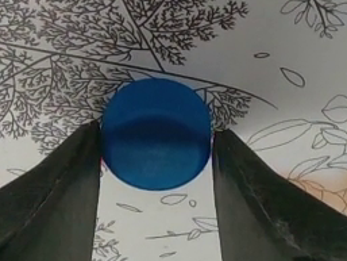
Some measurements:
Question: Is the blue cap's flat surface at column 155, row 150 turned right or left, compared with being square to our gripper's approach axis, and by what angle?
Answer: 0°

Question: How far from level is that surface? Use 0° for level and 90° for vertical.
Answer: 9°

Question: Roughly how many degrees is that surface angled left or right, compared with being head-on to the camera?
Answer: 1° left

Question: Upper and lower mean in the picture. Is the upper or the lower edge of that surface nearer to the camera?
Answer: upper

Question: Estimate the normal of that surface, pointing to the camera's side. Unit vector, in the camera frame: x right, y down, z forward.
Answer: x=0.01, y=0.52, z=-0.86

